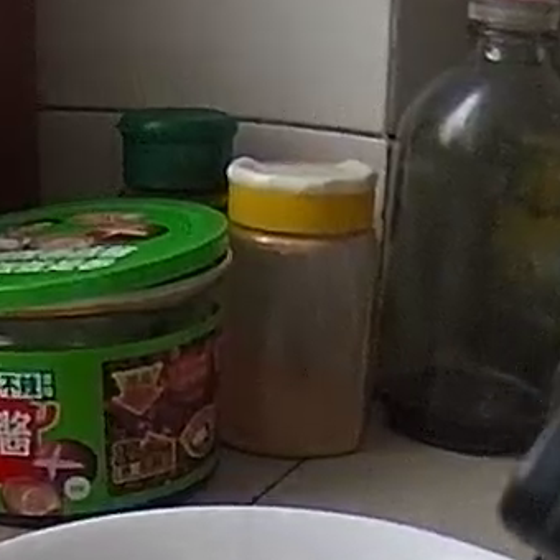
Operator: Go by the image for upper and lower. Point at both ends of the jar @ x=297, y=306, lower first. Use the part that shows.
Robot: x=284, y=457 and x=311, y=157
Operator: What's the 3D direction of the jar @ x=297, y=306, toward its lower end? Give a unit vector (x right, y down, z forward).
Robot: (-0.08, 0.99, 0.15)
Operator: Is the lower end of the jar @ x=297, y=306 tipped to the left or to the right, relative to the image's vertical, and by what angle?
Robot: Left by 5 degrees.
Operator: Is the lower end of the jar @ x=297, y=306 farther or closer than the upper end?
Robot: Farther.
